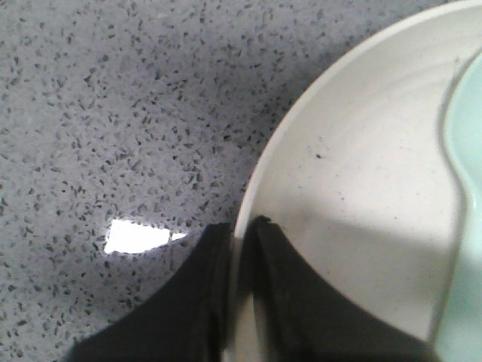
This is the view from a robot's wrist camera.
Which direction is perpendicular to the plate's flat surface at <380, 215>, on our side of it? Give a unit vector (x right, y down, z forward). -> [0.04, 0.05, -1.00]
